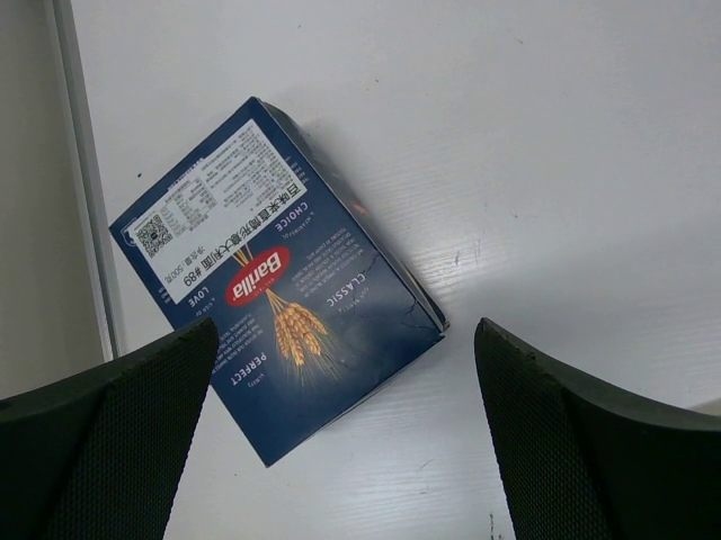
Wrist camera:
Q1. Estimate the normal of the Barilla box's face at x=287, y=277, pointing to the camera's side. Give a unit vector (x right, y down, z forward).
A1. (-0.21, -0.07, -0.97)

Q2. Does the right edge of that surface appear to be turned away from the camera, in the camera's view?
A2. no

